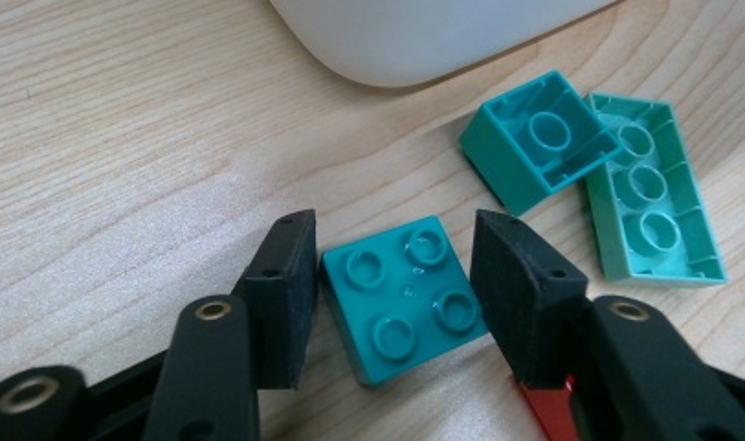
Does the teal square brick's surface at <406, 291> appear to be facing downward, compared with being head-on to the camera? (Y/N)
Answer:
N
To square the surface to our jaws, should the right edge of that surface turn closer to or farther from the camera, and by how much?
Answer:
turn it closer to the camera by 10°
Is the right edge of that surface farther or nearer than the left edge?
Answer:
farther
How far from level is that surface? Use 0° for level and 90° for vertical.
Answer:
1°
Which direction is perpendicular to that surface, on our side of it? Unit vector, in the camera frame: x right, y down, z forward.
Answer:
x=0.20, y=-0.37, z=-0.91
